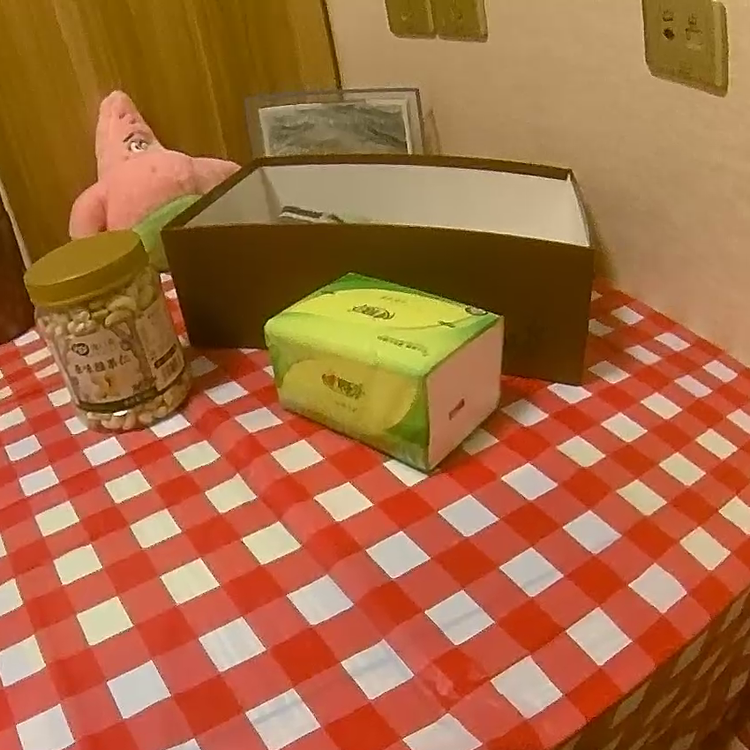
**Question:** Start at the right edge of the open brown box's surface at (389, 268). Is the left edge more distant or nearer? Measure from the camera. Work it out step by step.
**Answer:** Normal (right, down, forward): (-0.22, 0.54, -0.81)
Result: More distant.

